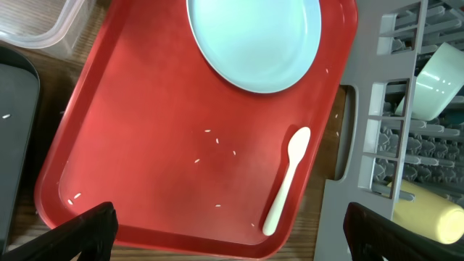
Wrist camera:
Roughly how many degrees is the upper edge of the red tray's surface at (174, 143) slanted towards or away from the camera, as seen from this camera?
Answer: Towards the camera by 7°
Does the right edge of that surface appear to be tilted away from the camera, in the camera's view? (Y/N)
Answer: Y
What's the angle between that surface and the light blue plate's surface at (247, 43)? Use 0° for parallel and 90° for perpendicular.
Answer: 0°
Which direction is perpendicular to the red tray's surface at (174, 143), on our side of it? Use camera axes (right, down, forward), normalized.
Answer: x=0.44, y=0.07, z=-0.89
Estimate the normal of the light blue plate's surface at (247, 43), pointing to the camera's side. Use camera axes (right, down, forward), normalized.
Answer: x=0.44, y=0.07, z=-0.89
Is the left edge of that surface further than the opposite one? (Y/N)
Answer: N
